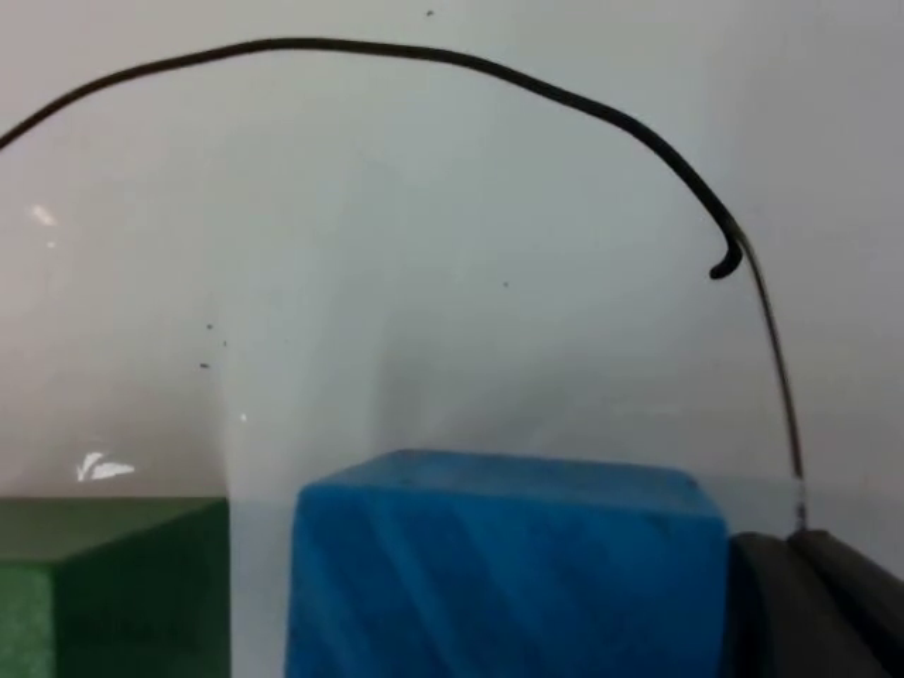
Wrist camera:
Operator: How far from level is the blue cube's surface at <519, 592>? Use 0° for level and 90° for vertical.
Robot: 4 degrees
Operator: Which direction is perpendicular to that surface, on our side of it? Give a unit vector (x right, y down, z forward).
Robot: x=-0.14, y=-0.09, z=-0.98
